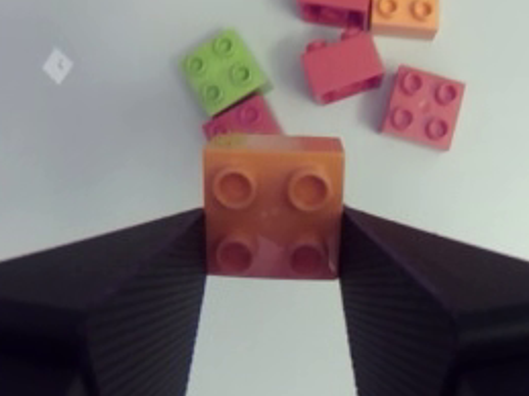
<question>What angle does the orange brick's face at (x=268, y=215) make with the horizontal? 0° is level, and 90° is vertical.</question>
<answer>17°</answer>
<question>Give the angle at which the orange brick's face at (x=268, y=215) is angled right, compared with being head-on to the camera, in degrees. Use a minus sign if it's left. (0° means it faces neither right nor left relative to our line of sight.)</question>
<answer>-2</answer>
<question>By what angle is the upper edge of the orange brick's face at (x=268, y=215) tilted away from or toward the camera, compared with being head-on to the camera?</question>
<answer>19° toward the camera</answer>
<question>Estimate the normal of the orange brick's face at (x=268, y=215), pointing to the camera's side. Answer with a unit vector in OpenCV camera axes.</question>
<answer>x=-0.04, y=0.29, z=-0.96</answer>
